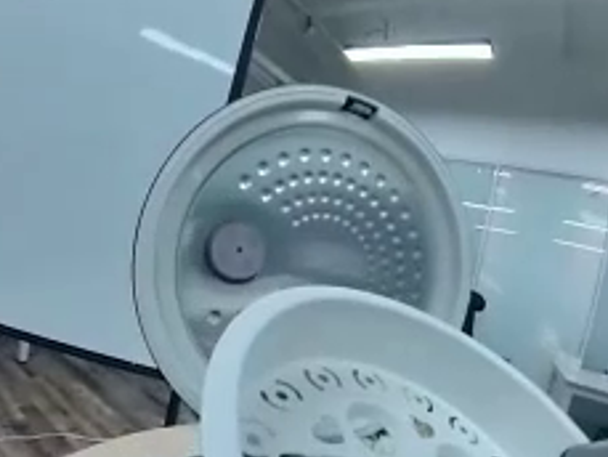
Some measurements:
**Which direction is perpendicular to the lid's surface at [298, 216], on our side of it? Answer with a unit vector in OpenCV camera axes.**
[0.40, -0.03, -0.91]

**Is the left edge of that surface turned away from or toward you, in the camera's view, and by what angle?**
23° toward.

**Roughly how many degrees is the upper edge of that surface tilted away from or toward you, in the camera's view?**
4° away.

